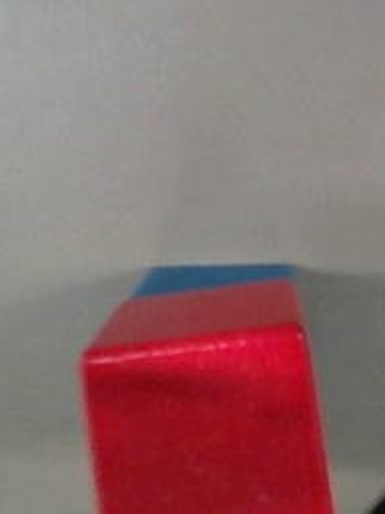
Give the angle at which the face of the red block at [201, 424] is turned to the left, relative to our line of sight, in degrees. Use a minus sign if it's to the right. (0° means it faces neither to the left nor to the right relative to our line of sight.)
5
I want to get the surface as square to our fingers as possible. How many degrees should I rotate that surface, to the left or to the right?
Turn it to the right by 4 degrees.
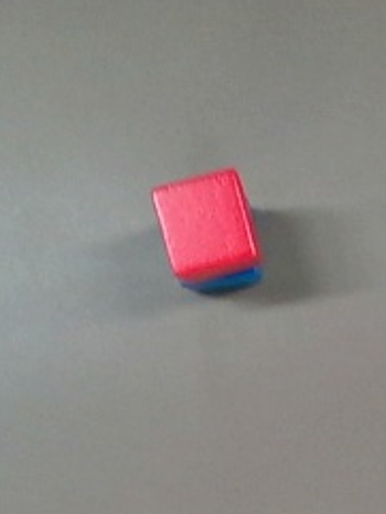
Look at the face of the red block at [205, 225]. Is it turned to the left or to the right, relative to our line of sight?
To the left.
